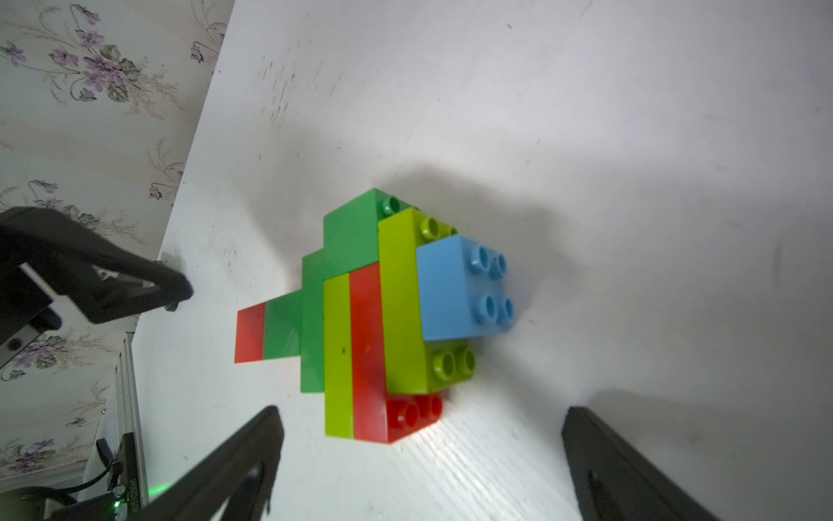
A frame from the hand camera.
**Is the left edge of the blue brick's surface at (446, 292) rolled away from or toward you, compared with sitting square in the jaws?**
away

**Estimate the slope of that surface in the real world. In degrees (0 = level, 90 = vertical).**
2°

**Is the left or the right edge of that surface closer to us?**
right

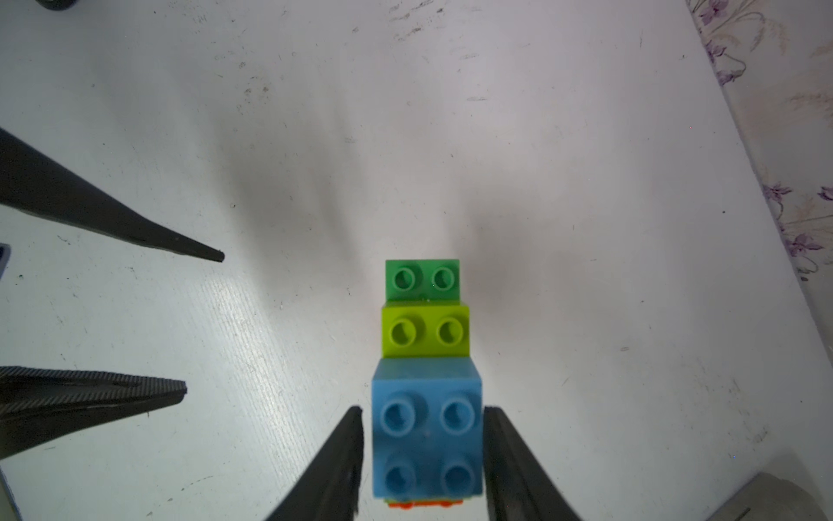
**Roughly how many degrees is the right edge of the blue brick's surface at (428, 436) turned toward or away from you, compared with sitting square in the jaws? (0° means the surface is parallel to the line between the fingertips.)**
away by 5°

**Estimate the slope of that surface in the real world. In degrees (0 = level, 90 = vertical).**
1°

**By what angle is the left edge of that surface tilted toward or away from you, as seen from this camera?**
toward by 7°

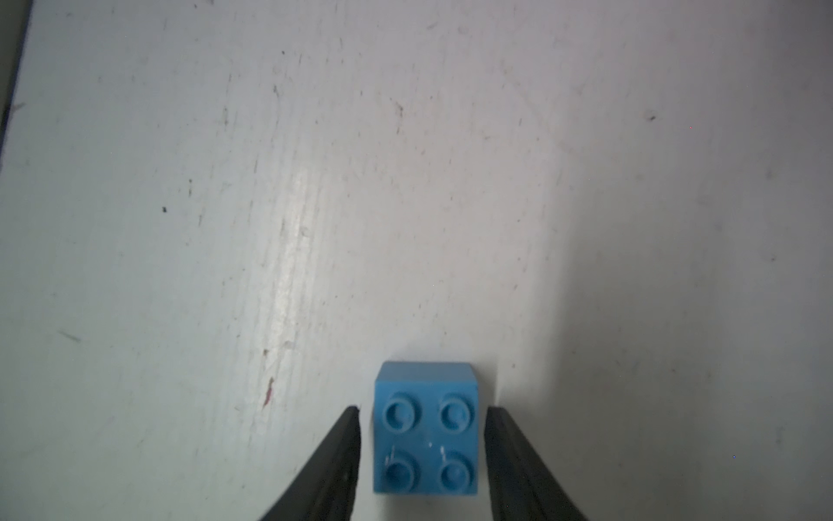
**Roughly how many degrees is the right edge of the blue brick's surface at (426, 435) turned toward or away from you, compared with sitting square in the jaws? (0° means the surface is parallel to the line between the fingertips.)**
toward by 1°

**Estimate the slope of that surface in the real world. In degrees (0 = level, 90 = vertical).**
4°

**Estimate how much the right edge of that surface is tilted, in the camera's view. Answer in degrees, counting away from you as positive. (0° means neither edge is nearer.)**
0

